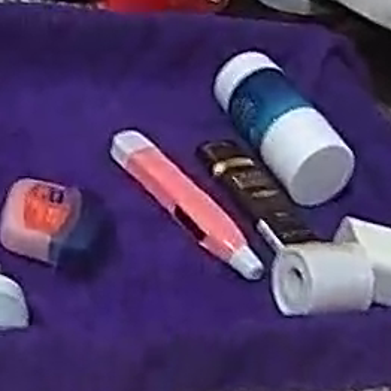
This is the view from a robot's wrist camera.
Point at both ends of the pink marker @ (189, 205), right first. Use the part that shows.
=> (261, 277) and (115, 134)
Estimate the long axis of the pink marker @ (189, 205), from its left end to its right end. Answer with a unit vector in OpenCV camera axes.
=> (0.66, 0.62, -0.44)
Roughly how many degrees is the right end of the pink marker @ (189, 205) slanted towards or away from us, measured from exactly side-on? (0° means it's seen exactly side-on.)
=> 26 degrees towards
